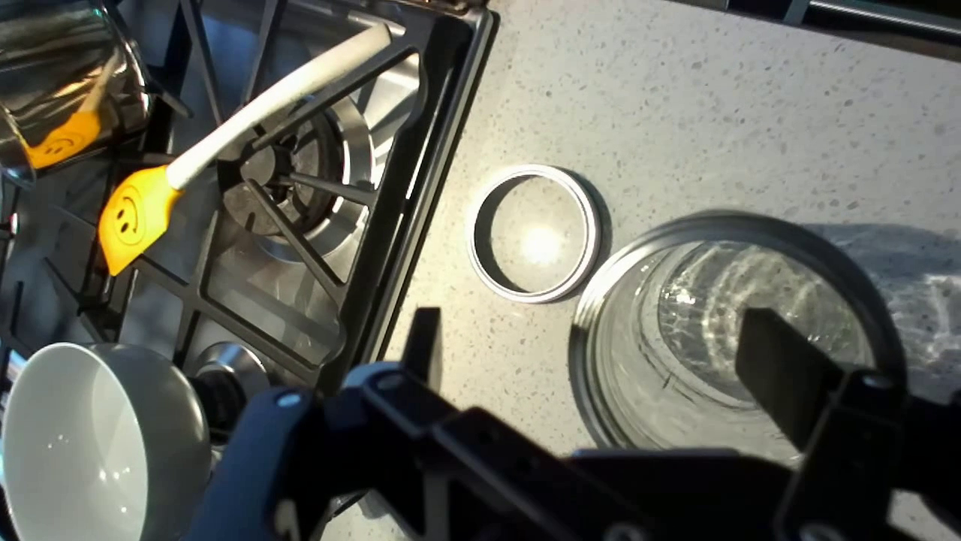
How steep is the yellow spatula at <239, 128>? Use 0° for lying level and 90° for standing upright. 3°
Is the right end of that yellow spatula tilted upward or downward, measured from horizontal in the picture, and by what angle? 37° up
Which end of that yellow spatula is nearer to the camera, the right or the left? right
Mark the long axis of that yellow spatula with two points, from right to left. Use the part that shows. <382, 21> and <81, 248>
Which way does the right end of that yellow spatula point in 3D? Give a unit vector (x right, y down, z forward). (0.83, -0.44, -0.34)
